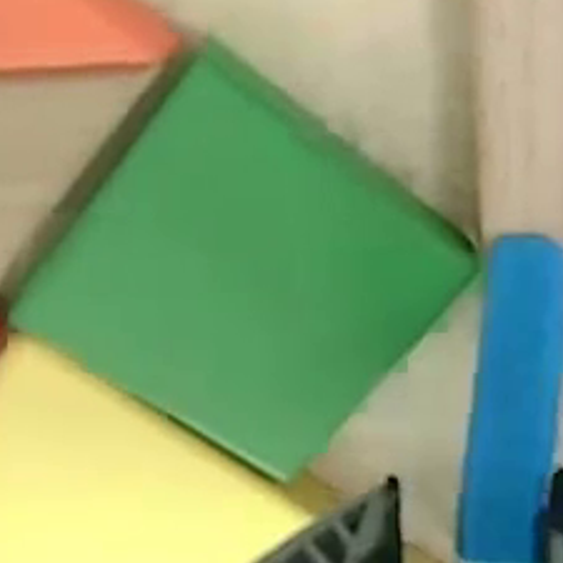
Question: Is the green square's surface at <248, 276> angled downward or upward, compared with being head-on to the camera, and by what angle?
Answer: Downward by 27 degrees

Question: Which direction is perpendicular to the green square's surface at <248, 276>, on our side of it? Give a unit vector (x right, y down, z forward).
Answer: [0.02, 0.46, -0.89]

